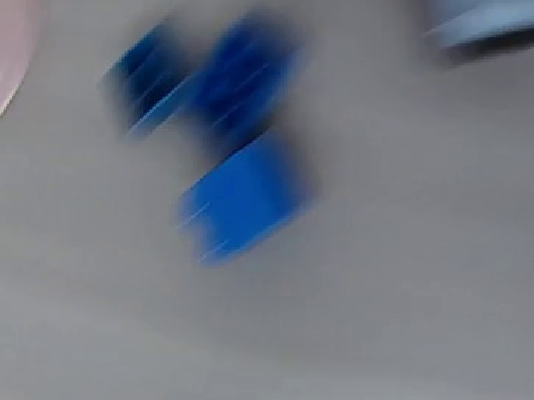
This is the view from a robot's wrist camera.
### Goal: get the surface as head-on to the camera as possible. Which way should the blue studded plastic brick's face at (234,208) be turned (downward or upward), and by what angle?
turn it 1° upward

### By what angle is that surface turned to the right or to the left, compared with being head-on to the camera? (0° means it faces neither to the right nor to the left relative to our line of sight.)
15° to the left

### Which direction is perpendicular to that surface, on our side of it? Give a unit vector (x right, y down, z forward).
x=-0.21, y=0.01, z=-0.98

